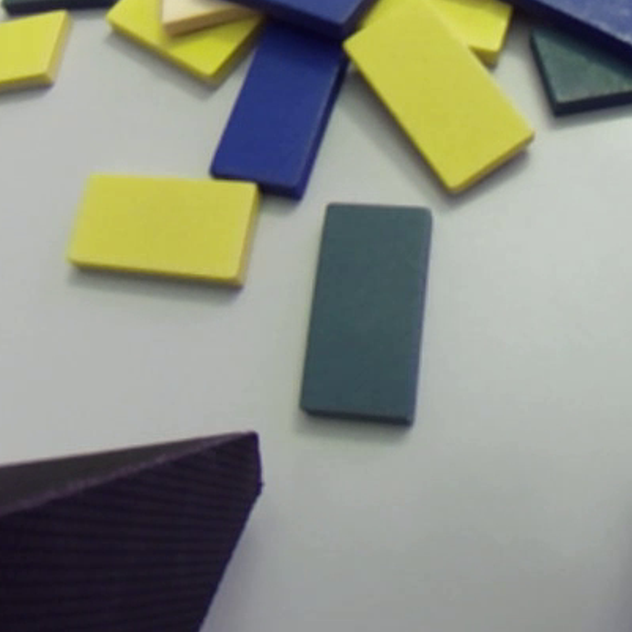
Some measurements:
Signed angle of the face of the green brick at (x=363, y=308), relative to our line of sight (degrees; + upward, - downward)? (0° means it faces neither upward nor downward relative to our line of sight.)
15
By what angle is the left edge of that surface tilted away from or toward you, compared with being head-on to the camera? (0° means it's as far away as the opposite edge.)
5 degrees away
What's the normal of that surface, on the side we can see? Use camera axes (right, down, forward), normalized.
[-0.15, -0.25, -0.96]
